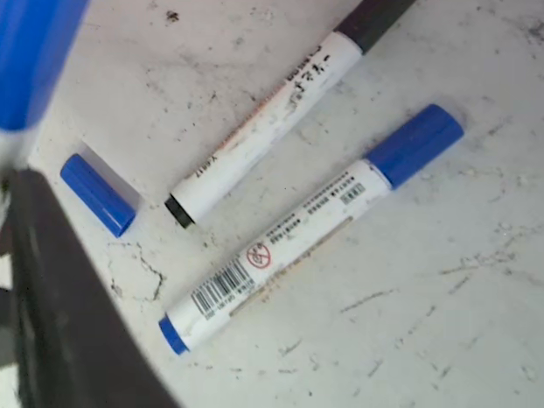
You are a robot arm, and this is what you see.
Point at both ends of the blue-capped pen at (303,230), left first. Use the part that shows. (163,337) and (452,115)
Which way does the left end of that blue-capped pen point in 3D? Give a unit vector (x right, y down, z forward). x=-0.78, y=0.62, z=-0.06
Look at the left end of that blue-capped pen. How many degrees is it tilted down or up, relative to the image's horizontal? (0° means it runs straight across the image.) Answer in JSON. {"direction": "down", "degrees": 37}
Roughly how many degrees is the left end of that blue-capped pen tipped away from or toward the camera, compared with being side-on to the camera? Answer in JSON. {"direction": "toward", "degrees": 5}
